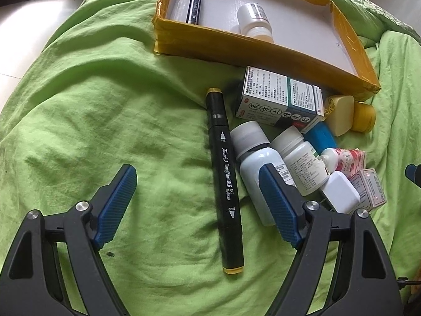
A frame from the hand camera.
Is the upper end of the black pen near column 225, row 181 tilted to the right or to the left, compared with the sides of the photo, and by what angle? left by 6 deg
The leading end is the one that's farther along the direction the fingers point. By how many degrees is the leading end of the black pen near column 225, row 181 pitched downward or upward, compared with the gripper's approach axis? up by 47 deg
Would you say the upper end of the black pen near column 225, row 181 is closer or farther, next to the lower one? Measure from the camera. farther
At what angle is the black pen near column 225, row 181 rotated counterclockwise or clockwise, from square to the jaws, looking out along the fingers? CCW by 6 deg
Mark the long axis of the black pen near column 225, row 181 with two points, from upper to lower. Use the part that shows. column 213, row 87 and column 233, row 273
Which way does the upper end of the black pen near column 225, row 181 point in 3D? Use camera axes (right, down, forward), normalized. [-0.10, -0.96, 0.25]
